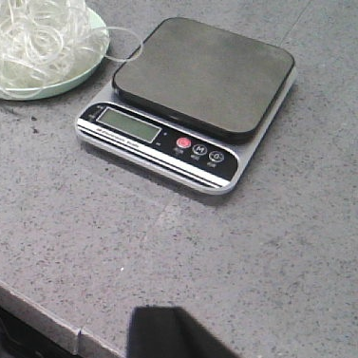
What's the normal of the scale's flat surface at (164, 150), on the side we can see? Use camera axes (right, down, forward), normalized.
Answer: [0.17, -0.58, -0.79]
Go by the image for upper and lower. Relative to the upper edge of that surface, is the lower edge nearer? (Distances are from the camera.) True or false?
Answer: True
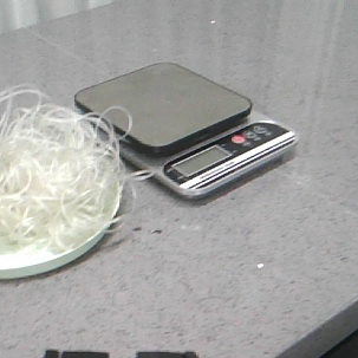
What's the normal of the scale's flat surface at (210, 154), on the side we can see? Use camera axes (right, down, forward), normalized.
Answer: [0.09, -0.78, -0.62]
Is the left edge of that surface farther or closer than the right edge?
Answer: Closer
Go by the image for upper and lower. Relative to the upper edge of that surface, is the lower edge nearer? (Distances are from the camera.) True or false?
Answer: True
